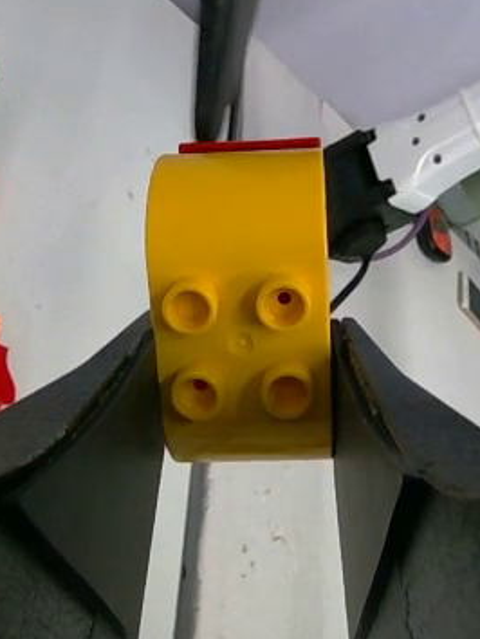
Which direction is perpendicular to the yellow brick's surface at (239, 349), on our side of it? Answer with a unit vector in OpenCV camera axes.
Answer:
x=-0.10, y=0.34, z=-0.94
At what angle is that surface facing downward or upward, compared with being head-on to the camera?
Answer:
22 degrees downward
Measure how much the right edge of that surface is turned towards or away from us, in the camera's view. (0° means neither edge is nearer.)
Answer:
6 degrees towards us
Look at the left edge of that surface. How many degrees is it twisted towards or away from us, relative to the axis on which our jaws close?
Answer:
2 degrees away from us
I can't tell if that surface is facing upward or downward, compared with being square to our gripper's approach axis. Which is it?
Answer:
upward
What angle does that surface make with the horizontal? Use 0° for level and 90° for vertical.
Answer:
68 degrees
